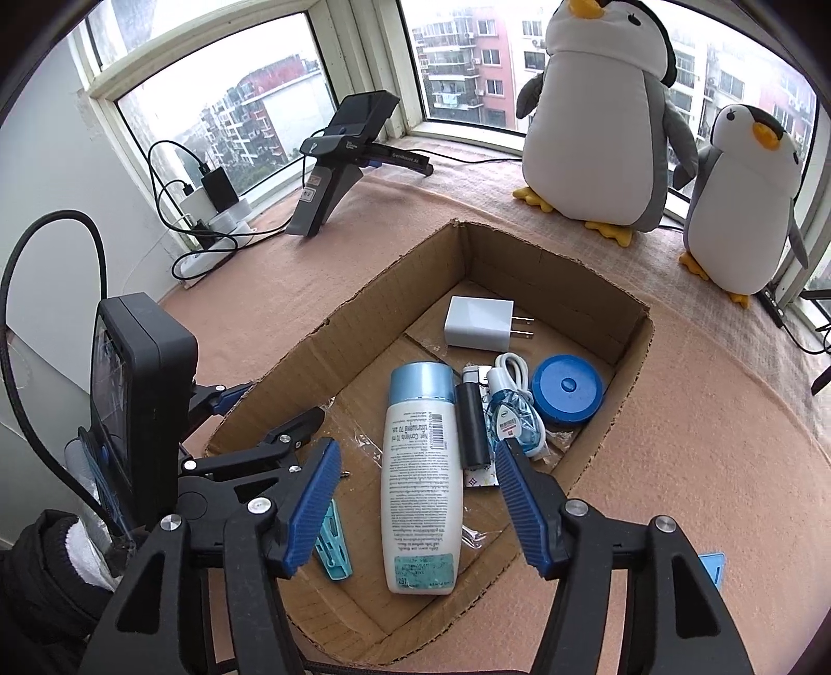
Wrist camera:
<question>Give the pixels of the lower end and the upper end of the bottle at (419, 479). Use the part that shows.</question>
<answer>(418, 594) and (420, 362)</answer>
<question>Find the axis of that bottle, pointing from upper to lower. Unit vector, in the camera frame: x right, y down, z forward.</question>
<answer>(-0.01, 0.81, -0.58)</answer>
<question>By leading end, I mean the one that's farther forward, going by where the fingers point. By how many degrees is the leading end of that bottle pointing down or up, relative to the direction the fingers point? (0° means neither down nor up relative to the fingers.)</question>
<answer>up by 43 deg</answer>
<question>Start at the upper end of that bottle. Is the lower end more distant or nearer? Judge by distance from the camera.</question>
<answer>nearer</answer>
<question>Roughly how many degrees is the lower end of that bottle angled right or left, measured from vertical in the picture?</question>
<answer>left by 1 deg</answer>
